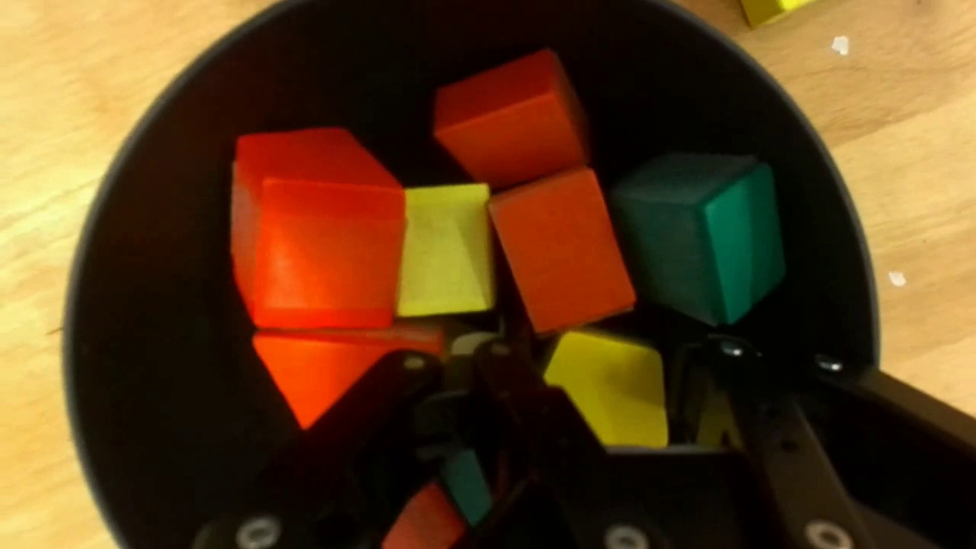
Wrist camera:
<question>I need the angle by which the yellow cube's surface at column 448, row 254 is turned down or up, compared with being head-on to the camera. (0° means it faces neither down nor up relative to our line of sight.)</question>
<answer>5 degrees down</answer>
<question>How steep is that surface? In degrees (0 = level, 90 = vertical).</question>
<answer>2 degrees</answer>
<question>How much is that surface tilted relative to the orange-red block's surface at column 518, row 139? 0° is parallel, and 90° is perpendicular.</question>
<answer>43 degrees</answer>
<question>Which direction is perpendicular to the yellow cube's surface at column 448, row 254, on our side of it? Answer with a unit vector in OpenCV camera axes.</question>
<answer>(0.00, 0.13, -0.99)</answer>
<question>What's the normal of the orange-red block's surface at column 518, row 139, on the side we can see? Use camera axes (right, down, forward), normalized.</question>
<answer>(-0.02, 0.77, -0.64)</answer>
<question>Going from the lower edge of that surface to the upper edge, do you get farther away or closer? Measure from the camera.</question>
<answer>closer</answer>
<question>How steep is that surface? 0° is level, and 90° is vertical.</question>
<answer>41 degrees</answer>
